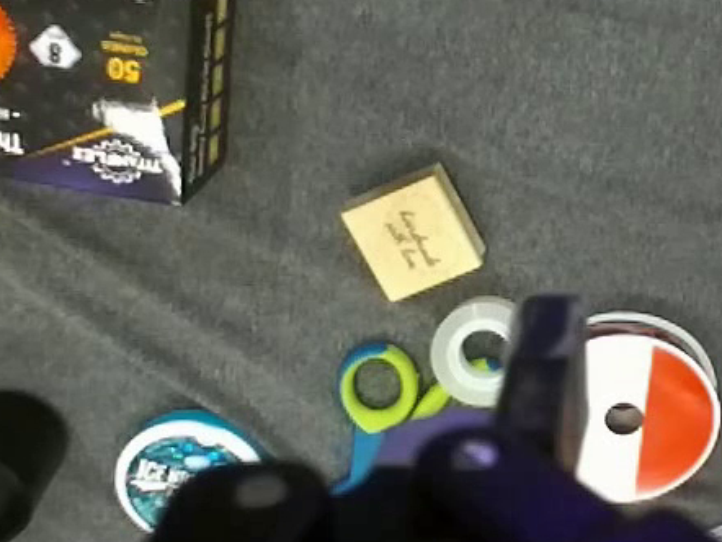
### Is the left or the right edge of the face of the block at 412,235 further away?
Left

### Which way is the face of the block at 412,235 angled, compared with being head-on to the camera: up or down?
Down

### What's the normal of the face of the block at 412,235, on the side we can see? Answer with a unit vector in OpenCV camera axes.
(-0.21, 0.40, -0.89)

